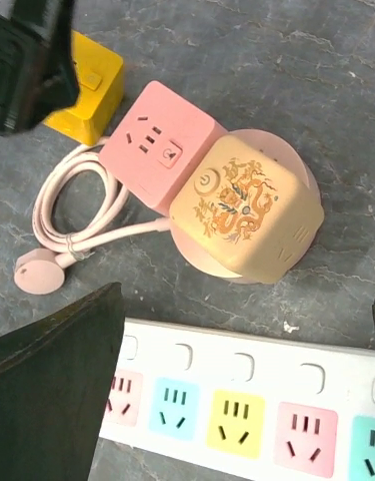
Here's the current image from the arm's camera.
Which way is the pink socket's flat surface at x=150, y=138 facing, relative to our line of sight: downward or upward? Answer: up
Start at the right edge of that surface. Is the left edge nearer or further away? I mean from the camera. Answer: further away
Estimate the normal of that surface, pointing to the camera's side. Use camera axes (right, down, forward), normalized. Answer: (-0.52, -0.23, -0.83)
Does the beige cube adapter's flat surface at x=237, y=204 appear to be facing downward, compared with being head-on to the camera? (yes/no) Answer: no
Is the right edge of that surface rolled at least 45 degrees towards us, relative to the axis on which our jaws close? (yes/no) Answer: no
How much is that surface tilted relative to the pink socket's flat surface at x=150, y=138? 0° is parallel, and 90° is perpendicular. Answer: 1 degree
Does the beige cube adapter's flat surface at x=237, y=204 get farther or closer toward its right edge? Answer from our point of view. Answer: closer
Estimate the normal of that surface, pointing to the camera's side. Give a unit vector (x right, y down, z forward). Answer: (-0.50, -0.22, -0.84)
